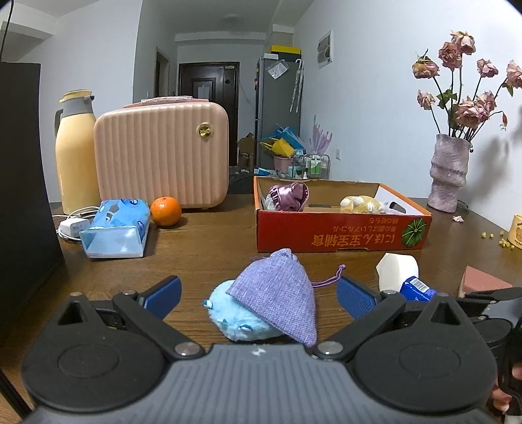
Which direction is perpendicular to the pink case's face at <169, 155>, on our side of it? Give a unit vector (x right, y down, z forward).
(0.17, 0.36, -0.92)

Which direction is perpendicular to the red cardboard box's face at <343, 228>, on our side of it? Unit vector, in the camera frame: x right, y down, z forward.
(0.04, 0.40, -0.92)

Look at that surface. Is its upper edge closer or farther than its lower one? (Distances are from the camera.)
Closer.

